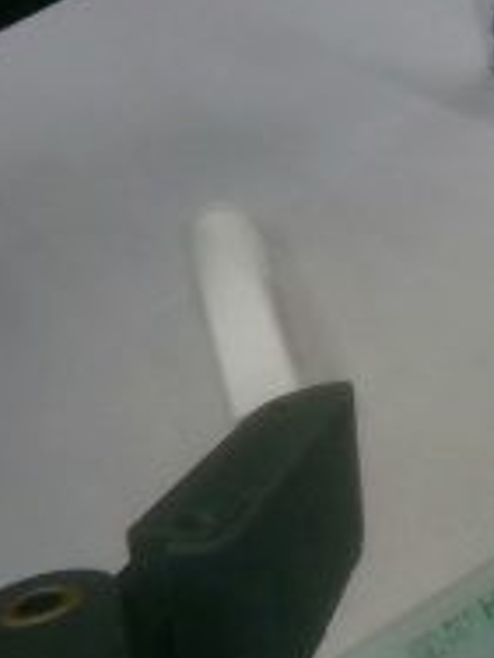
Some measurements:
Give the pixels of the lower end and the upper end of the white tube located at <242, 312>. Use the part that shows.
<264, 413> and <219, 207>

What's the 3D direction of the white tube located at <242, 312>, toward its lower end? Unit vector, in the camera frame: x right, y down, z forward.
(0.13, 0.67, -0.73)

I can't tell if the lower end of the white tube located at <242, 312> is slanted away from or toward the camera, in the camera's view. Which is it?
toward

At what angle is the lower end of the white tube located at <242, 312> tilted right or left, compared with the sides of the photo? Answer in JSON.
{"direction": "right", "degrees": 12}

